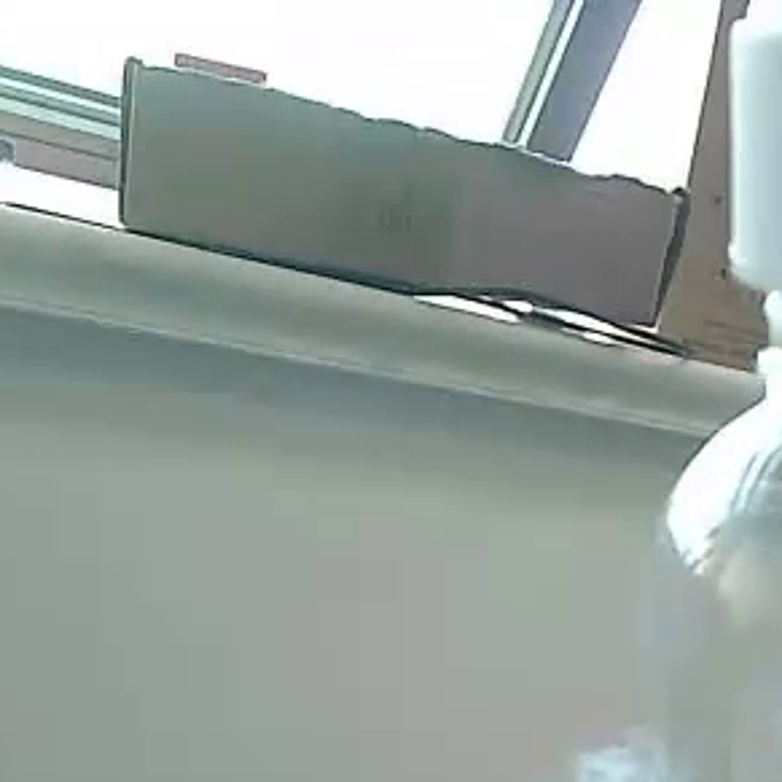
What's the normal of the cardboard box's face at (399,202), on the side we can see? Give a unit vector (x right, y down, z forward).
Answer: x=0.08, y=0.12, z=-0.99
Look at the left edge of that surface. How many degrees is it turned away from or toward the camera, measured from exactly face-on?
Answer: 5° toward the camera.
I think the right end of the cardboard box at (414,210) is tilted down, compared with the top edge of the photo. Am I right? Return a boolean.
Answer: True
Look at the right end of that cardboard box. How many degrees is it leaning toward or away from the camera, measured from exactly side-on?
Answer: 6° away from the camera.
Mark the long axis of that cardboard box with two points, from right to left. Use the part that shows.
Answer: (674,266) and (119,147)
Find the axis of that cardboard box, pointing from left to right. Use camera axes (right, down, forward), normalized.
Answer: x=0.99, y=0.13, z=0.10
